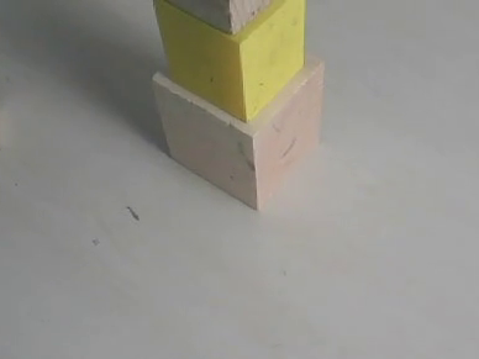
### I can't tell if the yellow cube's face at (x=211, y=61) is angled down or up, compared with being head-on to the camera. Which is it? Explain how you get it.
Normal (right, down, forward): (-0.60, 0.66, -0.45)
Result: Down.

